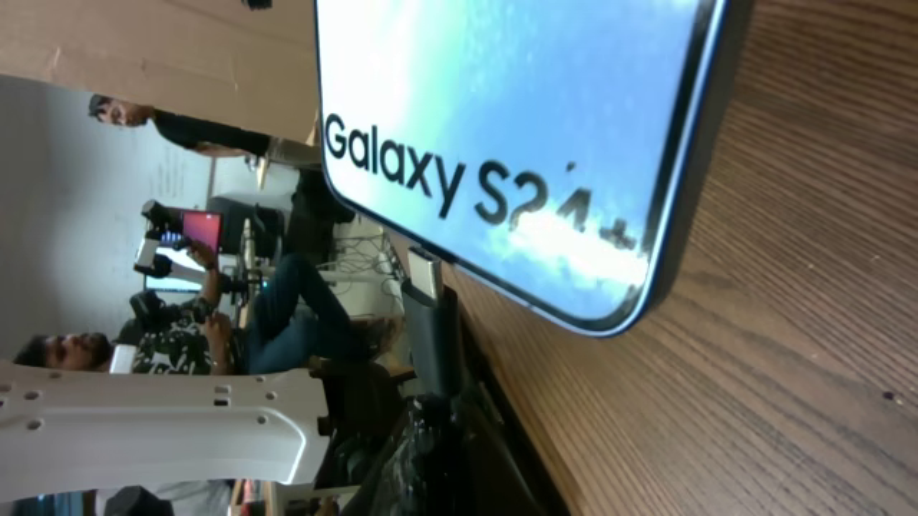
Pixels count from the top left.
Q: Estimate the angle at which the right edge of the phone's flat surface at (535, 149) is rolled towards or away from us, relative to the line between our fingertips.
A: 47° towards us
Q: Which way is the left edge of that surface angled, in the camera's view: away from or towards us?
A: Away from us
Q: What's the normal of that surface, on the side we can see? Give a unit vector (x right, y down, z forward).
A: [-0.73, 0.22, -0.65]
